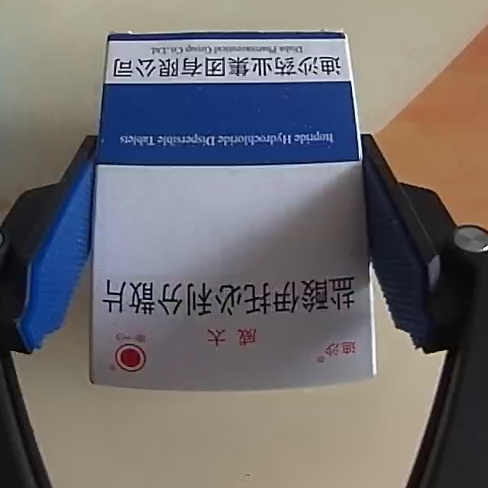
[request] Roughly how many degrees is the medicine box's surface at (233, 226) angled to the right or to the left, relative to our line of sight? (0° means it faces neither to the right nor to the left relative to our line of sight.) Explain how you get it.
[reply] Normal (right, down, forward): [0.04, -0.04, -1.00]
Result: right by 1 degree
